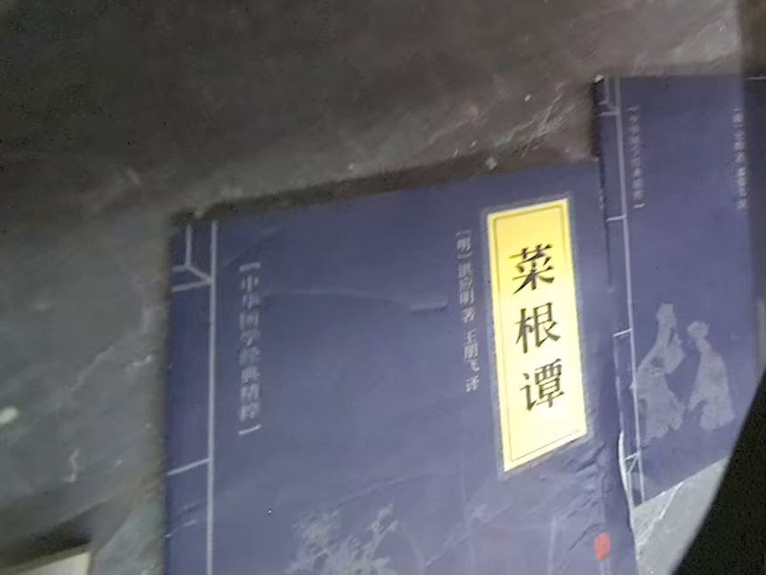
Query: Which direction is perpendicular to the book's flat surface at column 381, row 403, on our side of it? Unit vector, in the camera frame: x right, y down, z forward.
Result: (0.14, 0.00, -0.99)
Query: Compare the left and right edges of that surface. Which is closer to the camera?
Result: left
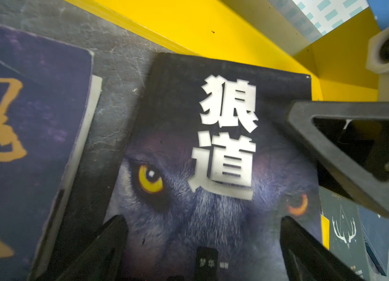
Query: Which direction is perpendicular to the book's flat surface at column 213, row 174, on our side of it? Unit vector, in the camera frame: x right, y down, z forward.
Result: (0.06, -0.30, -0.95)
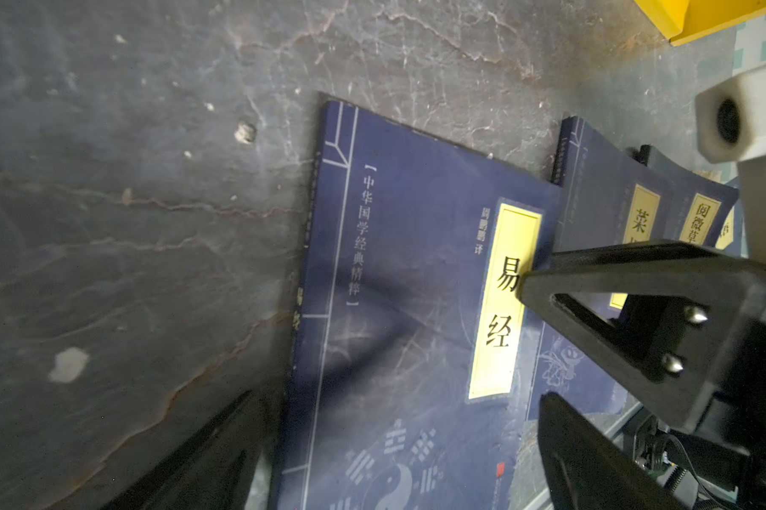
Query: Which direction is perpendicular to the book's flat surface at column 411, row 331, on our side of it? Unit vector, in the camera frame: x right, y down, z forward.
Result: (0.48, 0.12, -0.87)
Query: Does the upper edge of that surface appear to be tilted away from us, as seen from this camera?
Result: no
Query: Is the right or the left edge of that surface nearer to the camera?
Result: left
